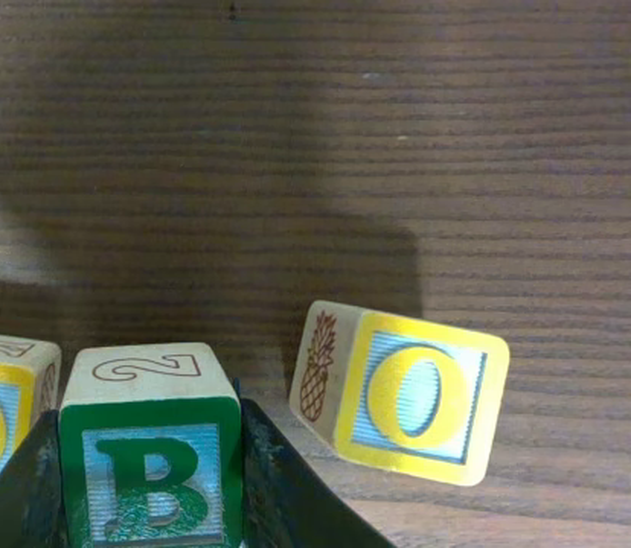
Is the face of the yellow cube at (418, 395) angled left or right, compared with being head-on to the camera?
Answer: Right
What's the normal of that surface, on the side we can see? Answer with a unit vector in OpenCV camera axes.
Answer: [0.30, -0.01, -0.95]
